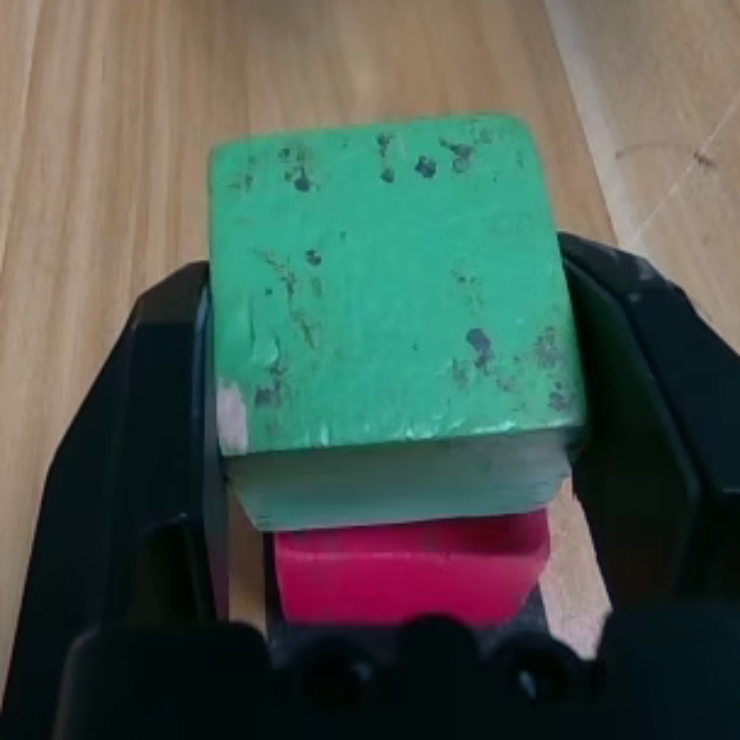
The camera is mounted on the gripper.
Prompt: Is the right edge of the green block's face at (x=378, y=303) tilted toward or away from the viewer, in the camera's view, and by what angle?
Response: 1 degree away

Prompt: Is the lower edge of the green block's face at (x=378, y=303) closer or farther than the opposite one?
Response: closer

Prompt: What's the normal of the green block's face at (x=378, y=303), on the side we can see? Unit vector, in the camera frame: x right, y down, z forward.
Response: x=0.01, y=-0.37, z=-0.93

